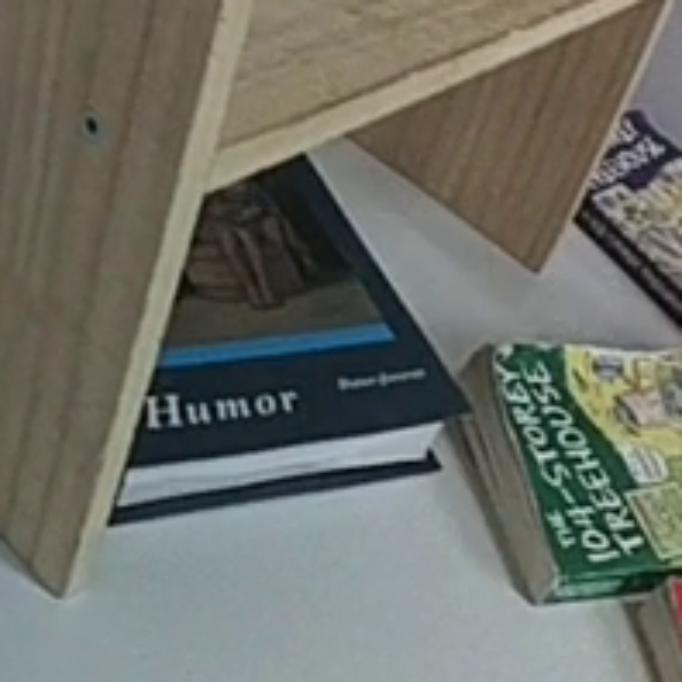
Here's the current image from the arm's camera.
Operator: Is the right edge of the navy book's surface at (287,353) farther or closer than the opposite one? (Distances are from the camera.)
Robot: Farther.
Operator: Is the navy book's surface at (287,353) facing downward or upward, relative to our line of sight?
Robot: Up.
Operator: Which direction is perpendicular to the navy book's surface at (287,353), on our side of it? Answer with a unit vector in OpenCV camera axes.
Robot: [0.30, -0.70, -0.65]
